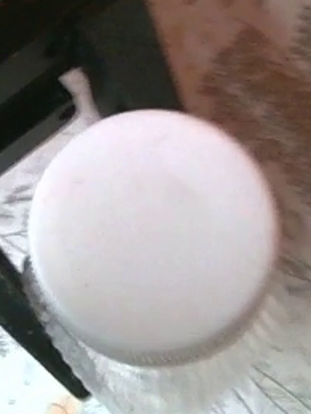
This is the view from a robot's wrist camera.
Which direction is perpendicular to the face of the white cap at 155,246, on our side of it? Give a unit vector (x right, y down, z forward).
[-0.01, -0.24, -0.97]
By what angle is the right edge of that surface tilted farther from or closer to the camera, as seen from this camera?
0°
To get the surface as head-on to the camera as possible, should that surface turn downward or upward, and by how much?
turn it down by 11°
